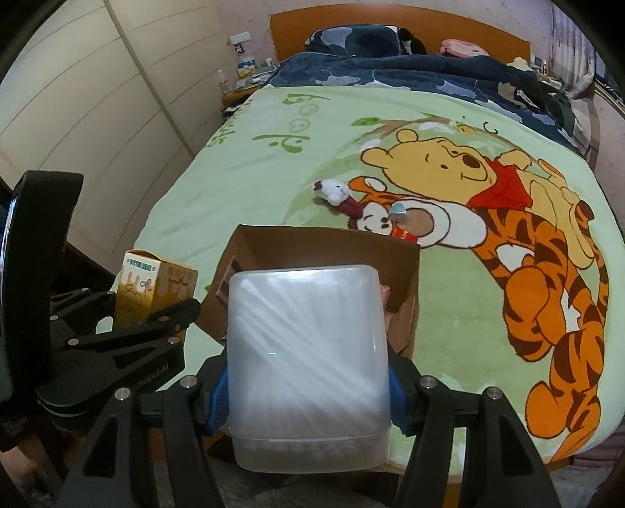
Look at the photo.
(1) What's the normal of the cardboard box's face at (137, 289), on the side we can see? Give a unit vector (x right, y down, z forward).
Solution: (-0.14, -0.21, -0.97)
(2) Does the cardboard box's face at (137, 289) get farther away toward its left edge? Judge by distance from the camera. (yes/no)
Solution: Yes
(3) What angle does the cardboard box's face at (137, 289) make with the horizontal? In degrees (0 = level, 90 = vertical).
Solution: 18°
